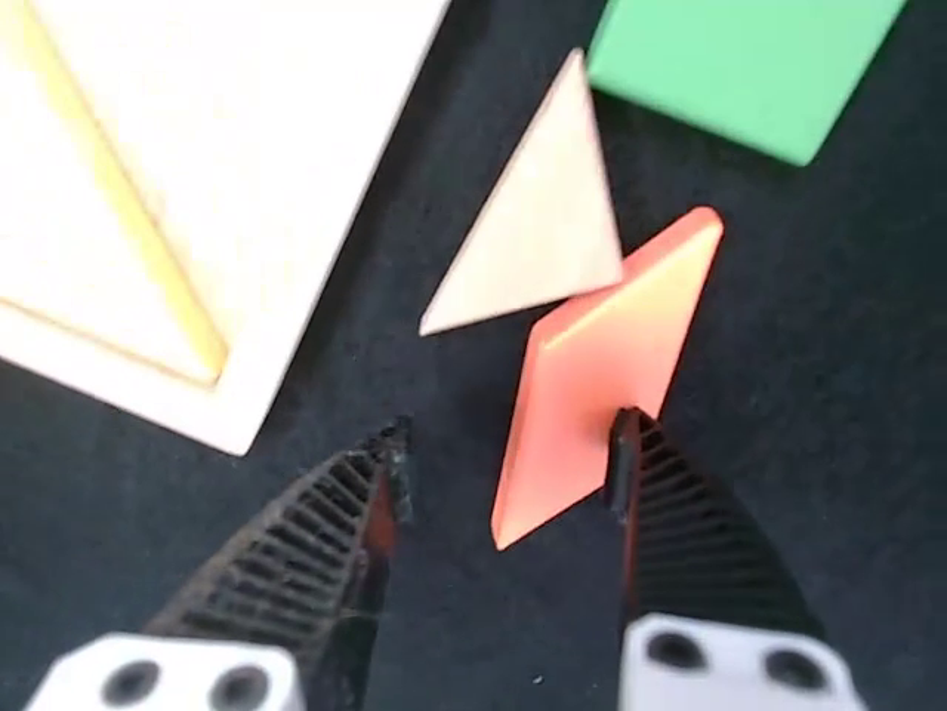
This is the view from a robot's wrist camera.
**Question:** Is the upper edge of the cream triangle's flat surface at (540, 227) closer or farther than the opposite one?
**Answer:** closer

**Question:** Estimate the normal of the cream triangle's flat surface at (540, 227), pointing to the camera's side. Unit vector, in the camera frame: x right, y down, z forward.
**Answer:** [-0.03, 0.44, -0.90]

